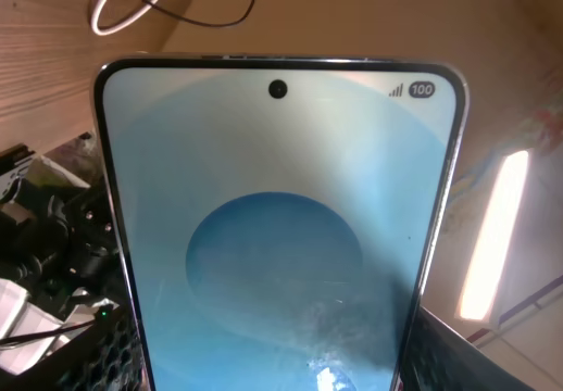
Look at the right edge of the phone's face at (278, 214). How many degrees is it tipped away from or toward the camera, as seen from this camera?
1 degree toward
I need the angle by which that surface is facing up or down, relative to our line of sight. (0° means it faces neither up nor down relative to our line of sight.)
24 degrees down
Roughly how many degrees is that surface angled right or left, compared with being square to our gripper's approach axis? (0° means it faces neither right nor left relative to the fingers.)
2 degrees left
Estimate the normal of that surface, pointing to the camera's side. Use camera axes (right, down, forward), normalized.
x=-0.01, y=0.36, z=-0.93
